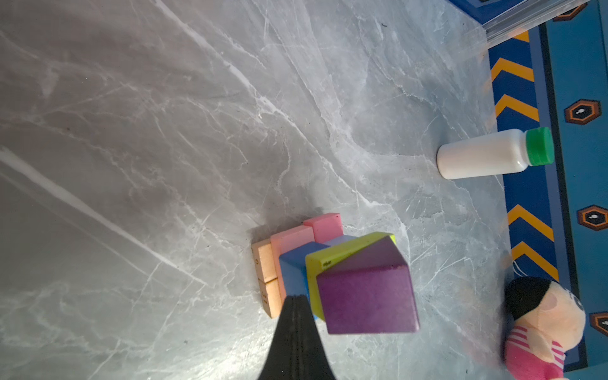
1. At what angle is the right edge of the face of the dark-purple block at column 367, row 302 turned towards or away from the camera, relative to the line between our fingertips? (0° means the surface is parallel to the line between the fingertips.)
Towards by 15°
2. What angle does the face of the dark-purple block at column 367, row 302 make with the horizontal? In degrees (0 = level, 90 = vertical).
46°
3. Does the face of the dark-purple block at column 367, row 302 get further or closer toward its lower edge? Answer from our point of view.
Further
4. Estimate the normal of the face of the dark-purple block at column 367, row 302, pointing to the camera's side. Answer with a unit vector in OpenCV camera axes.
[-0.21, 0.09, -0.97]
